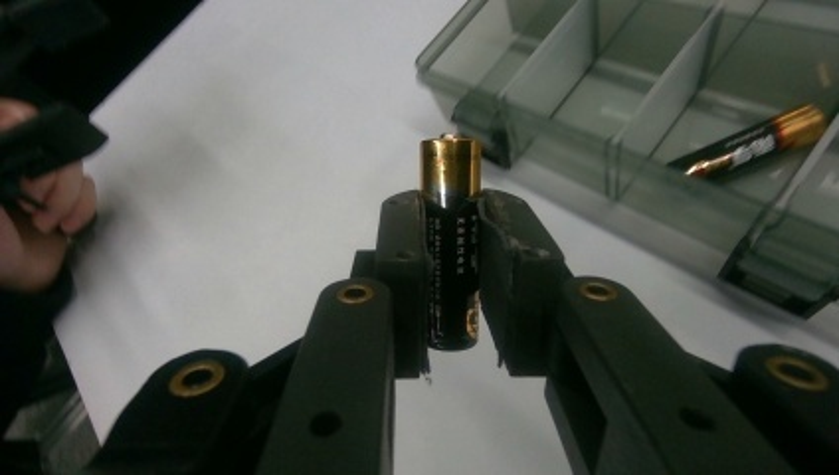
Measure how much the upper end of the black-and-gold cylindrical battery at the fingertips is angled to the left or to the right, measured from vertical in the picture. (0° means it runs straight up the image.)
left by 1°
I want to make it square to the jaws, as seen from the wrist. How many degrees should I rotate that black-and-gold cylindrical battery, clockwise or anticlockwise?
turn it clockwise by 3°
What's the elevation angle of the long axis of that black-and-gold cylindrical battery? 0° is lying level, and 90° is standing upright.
34°
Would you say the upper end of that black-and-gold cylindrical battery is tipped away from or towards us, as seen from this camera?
towards
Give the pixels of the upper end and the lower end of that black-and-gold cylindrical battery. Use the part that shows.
(451, 135) and (456, 349)
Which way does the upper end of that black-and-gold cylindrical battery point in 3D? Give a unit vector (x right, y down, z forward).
(-0.04, -0.98, -0.18)
